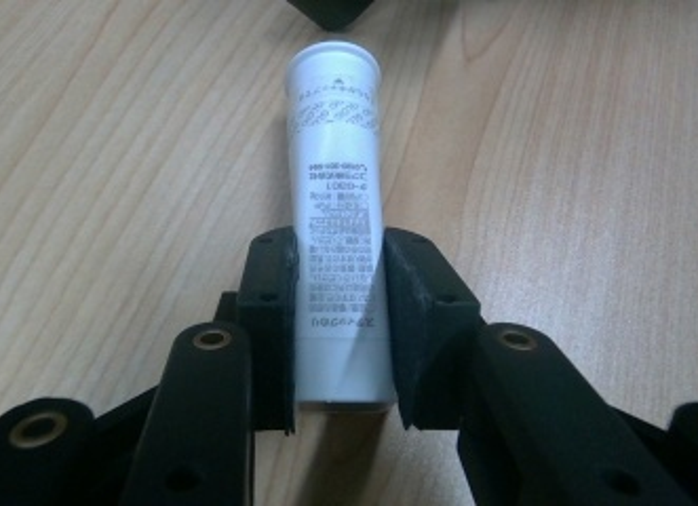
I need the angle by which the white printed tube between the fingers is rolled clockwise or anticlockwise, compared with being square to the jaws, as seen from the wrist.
anticlockwise by 1°
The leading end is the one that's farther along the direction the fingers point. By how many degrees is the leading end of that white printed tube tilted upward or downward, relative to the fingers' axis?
upward by 54°
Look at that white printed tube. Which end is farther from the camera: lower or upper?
the upper end
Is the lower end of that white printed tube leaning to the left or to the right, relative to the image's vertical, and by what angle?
to the right by 2°
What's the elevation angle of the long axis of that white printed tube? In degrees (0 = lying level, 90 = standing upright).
6°
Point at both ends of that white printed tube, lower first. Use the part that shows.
(x=344, y=410) and (x=328, y=42)
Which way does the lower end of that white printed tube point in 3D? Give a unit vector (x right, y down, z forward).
x=0.05, y=0.95, z=-0.32
